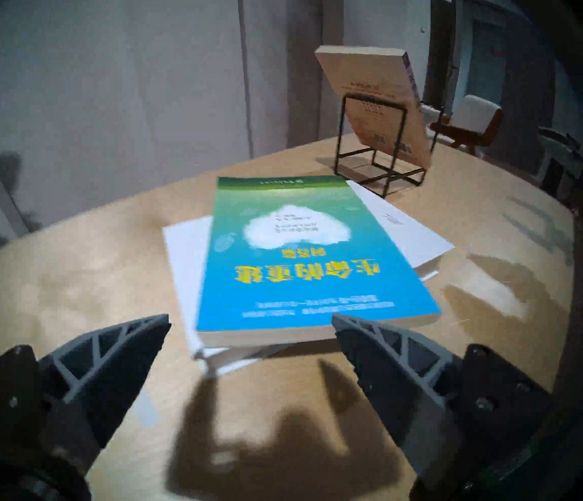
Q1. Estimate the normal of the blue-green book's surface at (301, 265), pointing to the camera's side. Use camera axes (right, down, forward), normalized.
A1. x=0.06, y=-0.76, z=-0.65

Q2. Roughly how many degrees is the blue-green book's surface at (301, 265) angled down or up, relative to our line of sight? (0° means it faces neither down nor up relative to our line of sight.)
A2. 46 degrees up

